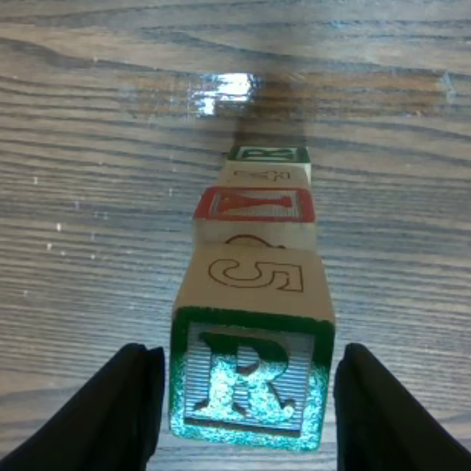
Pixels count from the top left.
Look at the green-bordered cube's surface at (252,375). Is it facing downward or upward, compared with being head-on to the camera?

Downward.

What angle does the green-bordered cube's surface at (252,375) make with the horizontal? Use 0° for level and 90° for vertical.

8°.

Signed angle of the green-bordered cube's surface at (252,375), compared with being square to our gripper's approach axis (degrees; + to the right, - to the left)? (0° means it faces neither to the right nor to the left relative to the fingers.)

-7

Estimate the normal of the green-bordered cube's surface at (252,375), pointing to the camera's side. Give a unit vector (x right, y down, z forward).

(-0.12, 0.23, -0.97)

